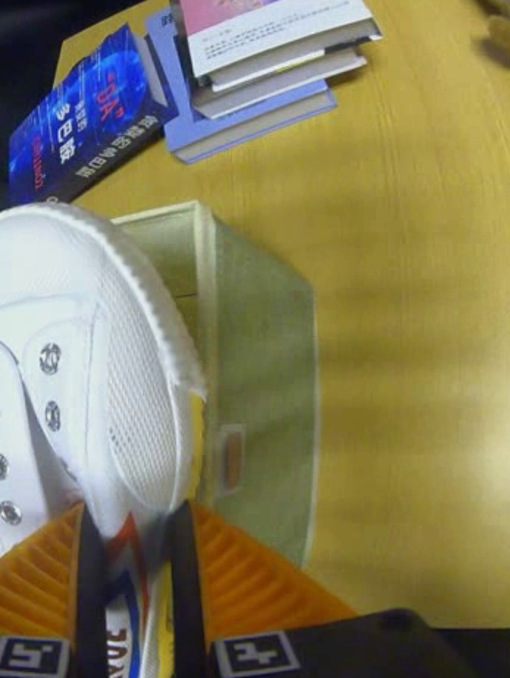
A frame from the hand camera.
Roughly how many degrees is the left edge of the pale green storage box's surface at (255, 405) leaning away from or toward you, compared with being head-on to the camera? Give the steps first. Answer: Normal (right, down, forward): [0.92, -0.05, -0.39]
Result: 67 degrees toward
